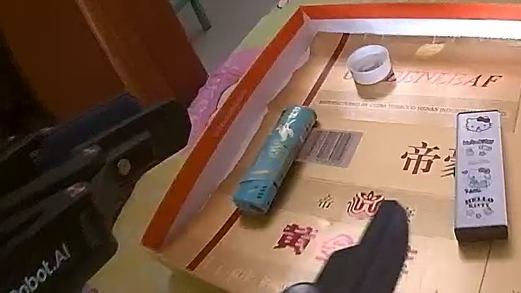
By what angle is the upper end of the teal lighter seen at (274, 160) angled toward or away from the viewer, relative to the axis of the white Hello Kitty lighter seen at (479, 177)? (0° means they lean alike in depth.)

4 degrees toward.

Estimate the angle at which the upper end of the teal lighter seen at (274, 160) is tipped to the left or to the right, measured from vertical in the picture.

28 degrees right.

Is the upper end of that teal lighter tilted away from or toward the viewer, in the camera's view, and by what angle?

31 degrees away.

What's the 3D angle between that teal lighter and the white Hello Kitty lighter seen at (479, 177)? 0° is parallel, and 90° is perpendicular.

8 degrees.

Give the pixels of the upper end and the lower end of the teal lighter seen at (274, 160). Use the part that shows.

(305, 104) and (245, 217)

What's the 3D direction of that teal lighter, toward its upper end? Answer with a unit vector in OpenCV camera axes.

(0.45, -0.73, 0.51)

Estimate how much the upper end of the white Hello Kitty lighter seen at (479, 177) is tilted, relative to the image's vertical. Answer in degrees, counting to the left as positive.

1

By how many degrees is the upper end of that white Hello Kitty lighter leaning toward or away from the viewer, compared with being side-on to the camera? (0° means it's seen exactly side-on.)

38 degrees away.

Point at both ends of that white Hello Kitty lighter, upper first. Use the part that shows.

(479, 110) and (480, 243)

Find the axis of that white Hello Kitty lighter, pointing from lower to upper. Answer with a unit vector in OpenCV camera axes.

(0.34, -0.75, 0.57)

